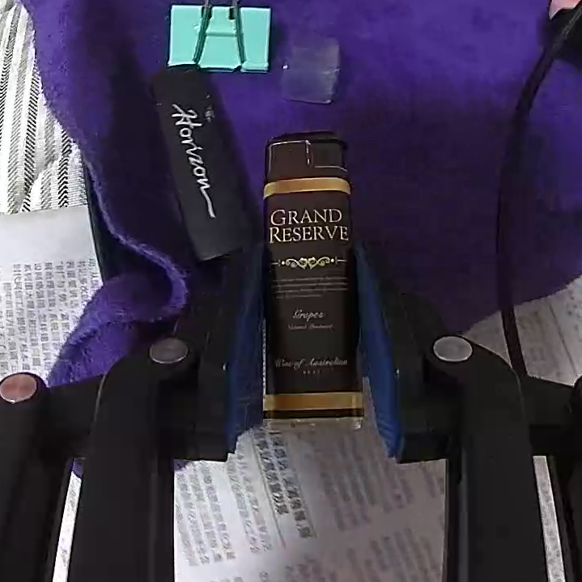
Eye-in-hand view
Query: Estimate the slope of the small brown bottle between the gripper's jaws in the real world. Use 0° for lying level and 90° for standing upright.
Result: 1°
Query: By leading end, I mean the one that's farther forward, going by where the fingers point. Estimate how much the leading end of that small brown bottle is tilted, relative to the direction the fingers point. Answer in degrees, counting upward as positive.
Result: 42
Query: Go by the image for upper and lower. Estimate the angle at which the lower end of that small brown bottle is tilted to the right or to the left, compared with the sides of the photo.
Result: 2° right
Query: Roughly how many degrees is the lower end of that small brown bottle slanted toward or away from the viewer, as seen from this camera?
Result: 17° toward
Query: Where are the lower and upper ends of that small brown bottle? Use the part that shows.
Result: (315, 426) and (303, 133)
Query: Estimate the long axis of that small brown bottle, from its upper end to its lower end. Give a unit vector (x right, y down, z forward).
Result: [0.02, 0.97, -0.25]
